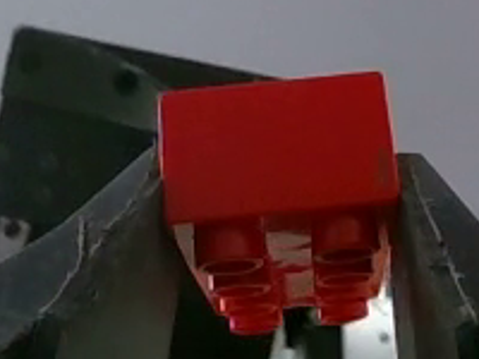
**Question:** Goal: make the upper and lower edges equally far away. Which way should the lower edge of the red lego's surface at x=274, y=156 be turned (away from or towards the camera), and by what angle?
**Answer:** turn it 19 degrees away from the camera

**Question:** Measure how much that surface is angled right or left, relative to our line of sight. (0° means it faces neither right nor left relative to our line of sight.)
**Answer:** 4 degrees left

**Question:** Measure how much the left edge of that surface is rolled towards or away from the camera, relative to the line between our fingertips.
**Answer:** 1 degree away

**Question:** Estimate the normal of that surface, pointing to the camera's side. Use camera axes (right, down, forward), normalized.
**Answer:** (-0.10, -0.30, -0.95)

